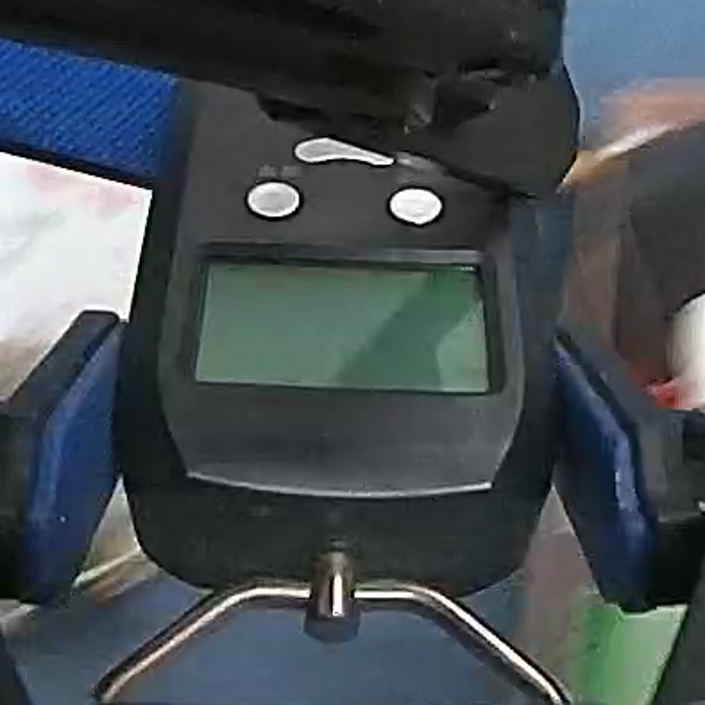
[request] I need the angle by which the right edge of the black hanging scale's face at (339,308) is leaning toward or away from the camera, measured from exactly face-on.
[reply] 1° toward
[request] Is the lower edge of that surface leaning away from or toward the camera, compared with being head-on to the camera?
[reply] Toward
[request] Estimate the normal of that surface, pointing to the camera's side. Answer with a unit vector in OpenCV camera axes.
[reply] (-0.01, -0.38, -0.93)
